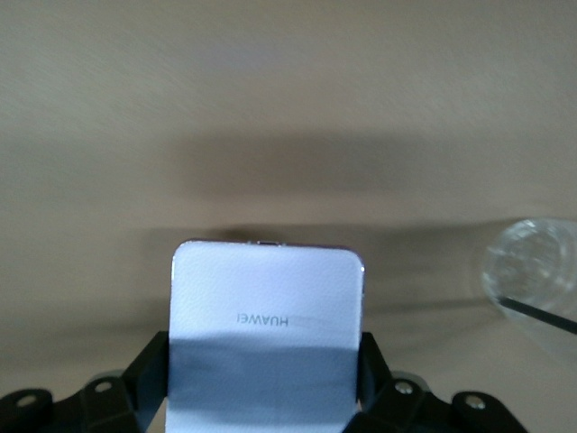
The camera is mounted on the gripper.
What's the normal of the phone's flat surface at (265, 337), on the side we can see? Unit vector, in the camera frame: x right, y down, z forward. (-0.01, -0.02, -1.00)
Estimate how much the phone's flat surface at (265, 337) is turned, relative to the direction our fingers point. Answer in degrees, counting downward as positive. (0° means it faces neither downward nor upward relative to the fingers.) -7
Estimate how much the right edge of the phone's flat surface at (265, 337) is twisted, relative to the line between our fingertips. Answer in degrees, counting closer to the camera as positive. 1
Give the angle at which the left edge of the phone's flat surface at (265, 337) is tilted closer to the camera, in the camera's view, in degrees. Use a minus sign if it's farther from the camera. -4
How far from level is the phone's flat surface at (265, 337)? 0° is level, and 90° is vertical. 17°
